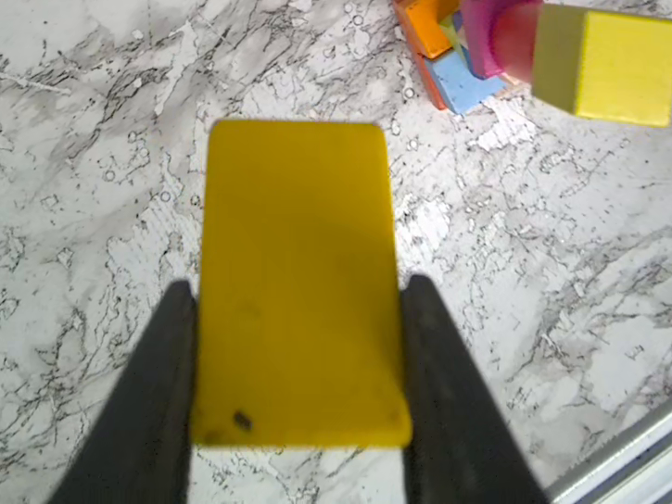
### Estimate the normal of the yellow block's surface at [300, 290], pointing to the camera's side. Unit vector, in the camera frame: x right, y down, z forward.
[0.05, -0.24, -0.97]

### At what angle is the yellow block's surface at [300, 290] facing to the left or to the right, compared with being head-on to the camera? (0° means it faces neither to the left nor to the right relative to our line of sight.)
0°

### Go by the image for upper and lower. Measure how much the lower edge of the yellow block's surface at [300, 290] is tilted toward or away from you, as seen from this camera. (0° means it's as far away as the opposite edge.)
11° toward me

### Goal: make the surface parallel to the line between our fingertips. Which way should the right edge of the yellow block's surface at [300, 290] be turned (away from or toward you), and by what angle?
turn it 1° away from me

